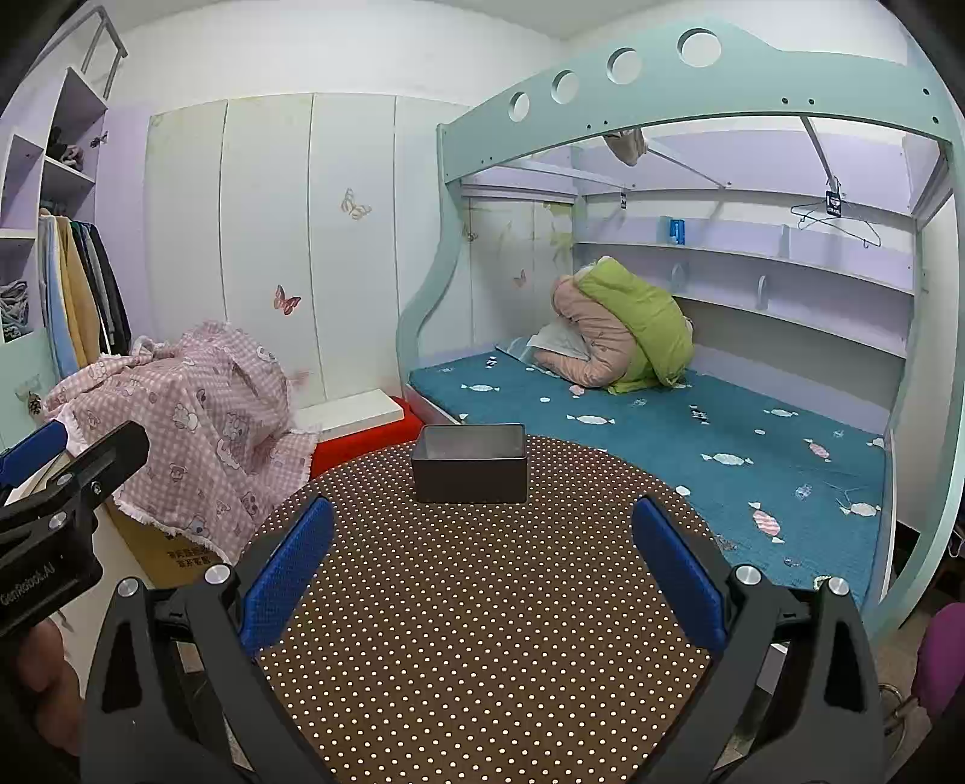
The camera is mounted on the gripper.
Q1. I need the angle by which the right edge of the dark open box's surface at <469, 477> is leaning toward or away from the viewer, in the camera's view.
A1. 5° toward

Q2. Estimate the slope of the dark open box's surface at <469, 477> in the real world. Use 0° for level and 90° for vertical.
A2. 90°

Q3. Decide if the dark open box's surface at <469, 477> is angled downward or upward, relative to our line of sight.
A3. Down

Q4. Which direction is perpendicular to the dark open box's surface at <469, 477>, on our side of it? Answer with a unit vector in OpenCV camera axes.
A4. [-0.05, 0.36, -0.93]

